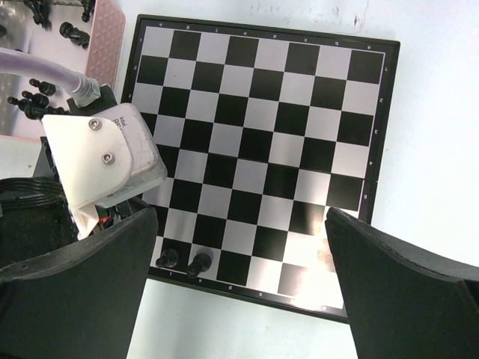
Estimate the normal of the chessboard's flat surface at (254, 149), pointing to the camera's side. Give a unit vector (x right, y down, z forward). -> x=-0.14, y=-0.05, z=-0.99
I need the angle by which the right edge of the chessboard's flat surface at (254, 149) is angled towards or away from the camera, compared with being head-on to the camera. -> 5° towards
